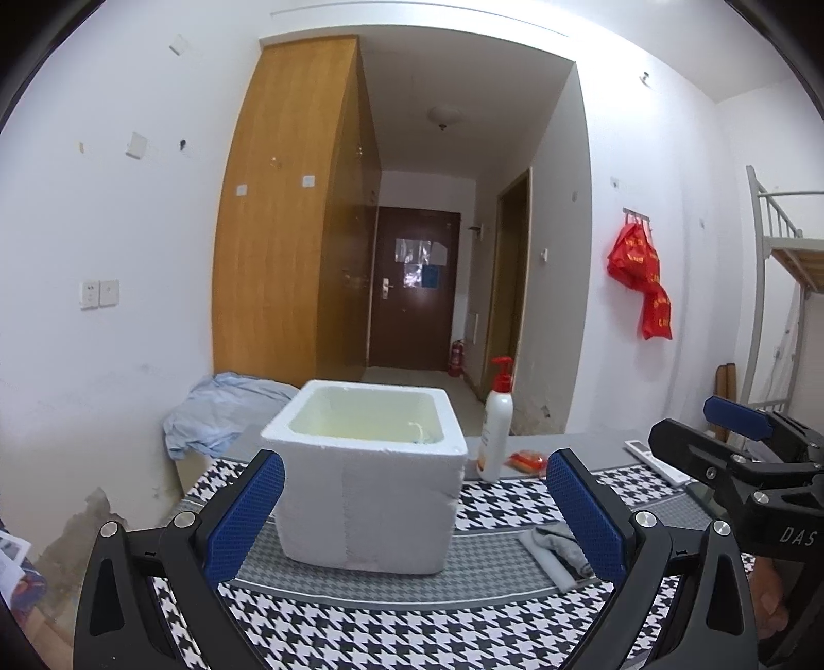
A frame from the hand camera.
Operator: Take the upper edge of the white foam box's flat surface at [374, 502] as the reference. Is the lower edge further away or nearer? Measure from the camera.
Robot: further away
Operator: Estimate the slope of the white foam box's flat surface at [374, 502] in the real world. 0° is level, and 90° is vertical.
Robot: 90°
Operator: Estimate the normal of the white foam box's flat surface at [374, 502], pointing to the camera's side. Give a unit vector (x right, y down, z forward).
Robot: [0.04, 0.15, -0.99]
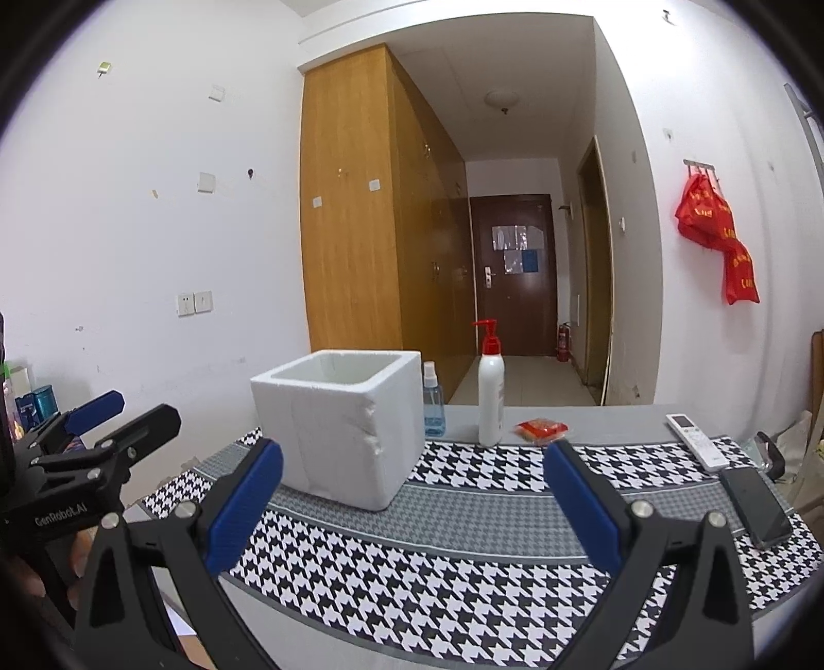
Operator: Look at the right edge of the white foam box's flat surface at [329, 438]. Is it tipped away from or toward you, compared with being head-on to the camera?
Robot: toward
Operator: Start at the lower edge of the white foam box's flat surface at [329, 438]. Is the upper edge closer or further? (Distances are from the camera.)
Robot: closer
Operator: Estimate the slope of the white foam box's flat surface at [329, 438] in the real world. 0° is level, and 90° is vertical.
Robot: 90°
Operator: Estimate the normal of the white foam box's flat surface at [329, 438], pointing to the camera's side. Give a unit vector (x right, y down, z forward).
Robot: [-0.32, 0.18, -0.93]
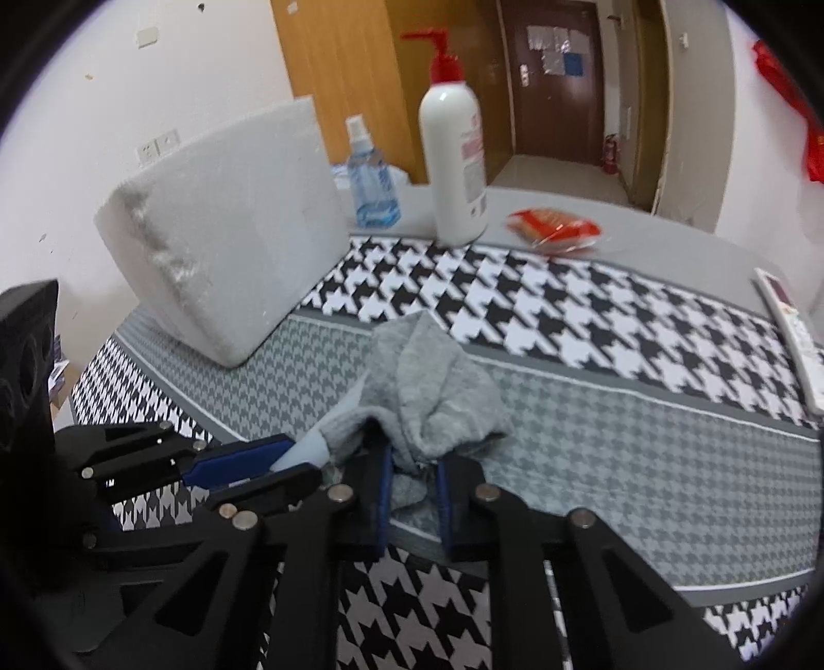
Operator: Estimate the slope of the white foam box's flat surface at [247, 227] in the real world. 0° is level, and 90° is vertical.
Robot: 89°
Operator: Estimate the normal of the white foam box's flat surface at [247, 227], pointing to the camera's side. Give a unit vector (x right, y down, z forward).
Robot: [0.89, 0.21, -0.40]
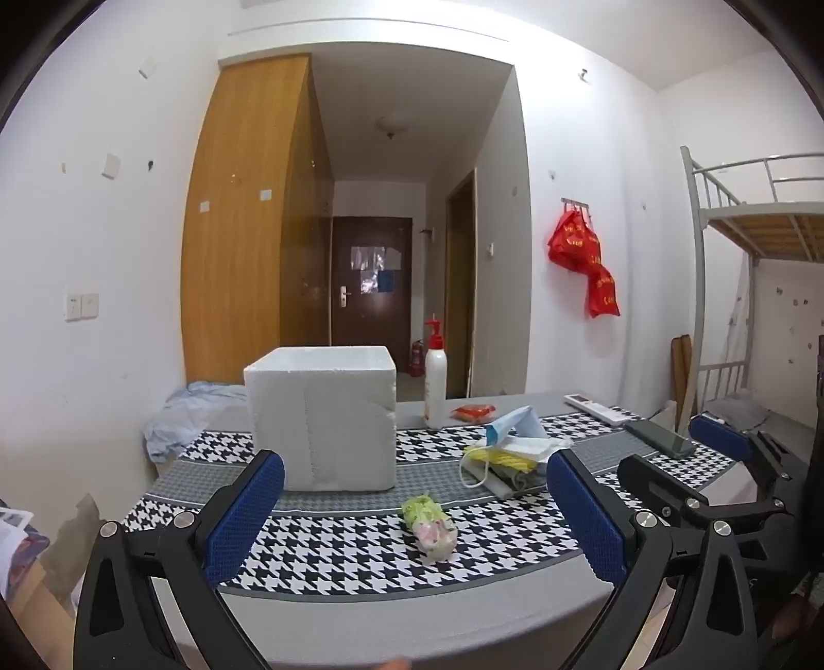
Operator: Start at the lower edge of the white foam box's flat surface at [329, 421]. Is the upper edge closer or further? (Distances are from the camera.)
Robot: closer
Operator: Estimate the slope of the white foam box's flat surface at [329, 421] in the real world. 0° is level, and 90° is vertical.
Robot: 90°
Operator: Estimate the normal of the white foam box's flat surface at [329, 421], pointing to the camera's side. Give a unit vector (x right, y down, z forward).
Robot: [0.17, 0.11, -0.98]
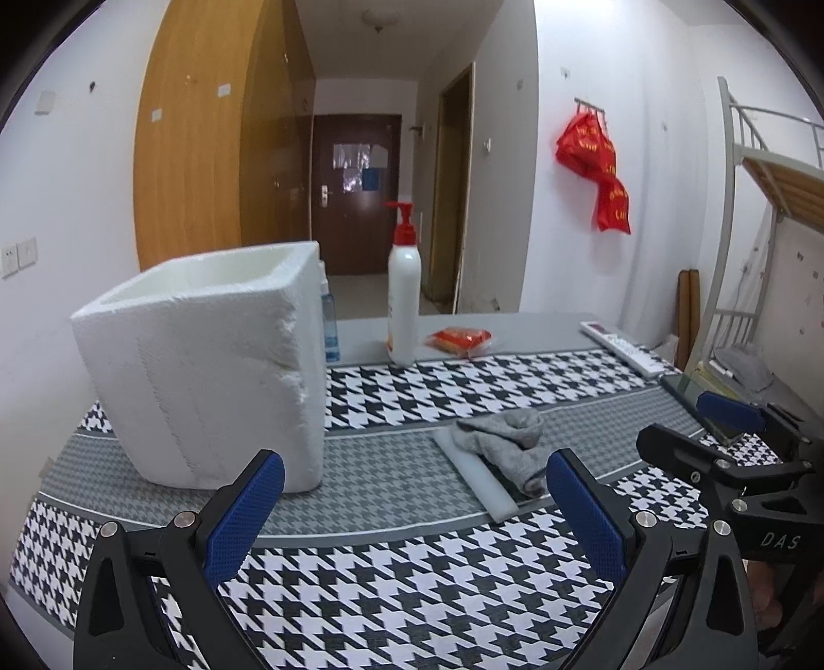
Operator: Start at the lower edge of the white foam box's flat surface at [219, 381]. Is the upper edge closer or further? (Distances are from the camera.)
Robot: closer
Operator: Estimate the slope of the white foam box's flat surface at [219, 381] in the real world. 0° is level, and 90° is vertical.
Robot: 89°
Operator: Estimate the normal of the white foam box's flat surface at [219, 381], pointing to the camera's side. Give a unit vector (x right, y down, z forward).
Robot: [0.21, 0.42, -0.88]
